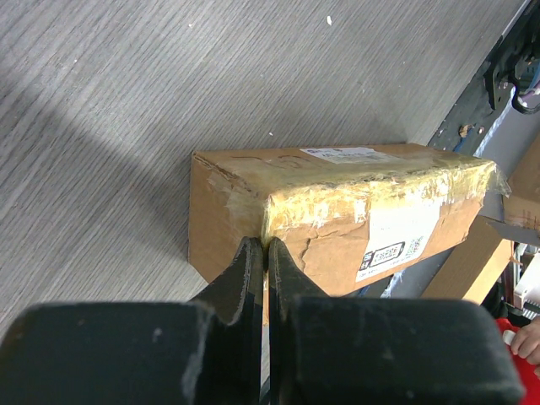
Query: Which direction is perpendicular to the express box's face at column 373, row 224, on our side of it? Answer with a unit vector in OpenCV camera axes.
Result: (0.59, 0.34, -0.73)
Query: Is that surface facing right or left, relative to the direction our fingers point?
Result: Right.
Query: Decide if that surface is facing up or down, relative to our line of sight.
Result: Down.
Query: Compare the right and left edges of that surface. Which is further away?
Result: The right edge.
